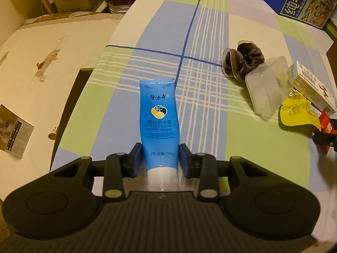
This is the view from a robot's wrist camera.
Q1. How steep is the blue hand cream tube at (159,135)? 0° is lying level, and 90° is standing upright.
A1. 4°

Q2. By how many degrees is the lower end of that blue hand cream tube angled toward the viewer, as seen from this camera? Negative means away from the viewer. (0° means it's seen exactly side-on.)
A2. 14

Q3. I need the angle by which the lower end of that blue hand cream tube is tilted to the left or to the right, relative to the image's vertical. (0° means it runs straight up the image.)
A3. To the right by 3°

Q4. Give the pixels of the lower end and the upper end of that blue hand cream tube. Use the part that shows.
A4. (162,191) and (157,79)

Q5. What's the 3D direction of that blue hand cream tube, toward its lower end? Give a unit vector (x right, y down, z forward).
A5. (0.06, 0.96, -0.26)

